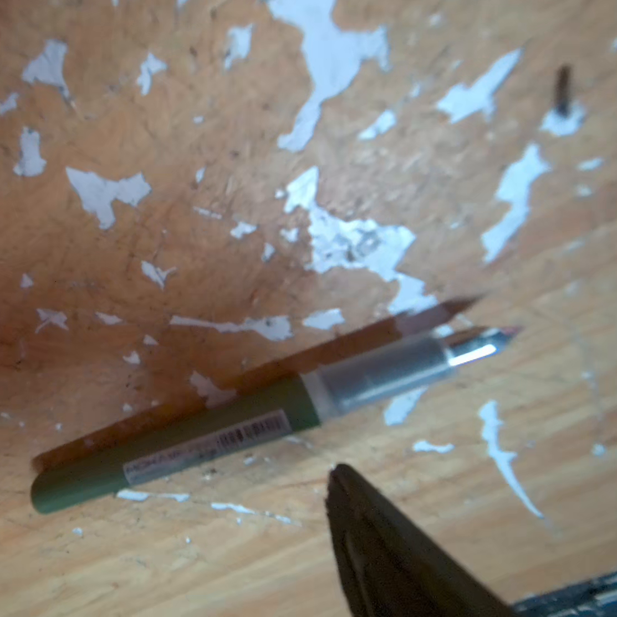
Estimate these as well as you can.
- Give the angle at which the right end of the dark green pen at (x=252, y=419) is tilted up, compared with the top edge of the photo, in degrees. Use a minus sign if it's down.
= 20
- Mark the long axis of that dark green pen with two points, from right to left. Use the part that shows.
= (x=515, y=324) and (x=31, y=498)
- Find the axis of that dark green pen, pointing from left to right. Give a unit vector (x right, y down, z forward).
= (0.91, -0.39, 0.16)
